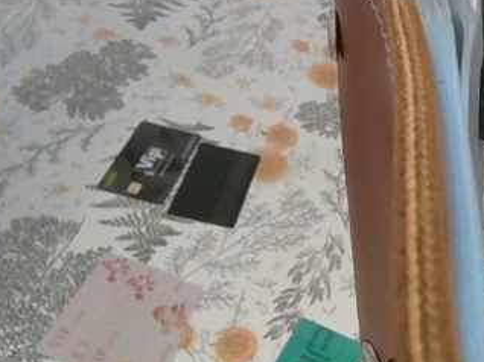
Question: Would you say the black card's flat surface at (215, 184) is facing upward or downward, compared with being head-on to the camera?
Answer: Upward.

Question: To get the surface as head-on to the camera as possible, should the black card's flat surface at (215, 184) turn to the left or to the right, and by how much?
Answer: Turn it to the left by 2 degrees.

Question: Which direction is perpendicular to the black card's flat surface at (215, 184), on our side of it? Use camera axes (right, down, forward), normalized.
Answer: [0.05, -0.67, -0.74]

